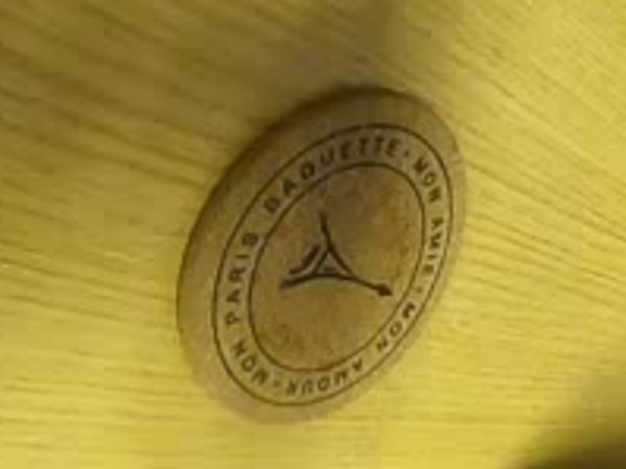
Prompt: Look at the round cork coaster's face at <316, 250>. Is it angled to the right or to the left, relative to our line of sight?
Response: Right

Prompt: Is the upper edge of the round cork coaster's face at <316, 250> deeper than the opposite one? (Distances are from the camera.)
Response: Nope

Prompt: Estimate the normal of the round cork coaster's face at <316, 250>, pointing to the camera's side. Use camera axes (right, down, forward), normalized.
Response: (0.63, 0.32, -0.71)

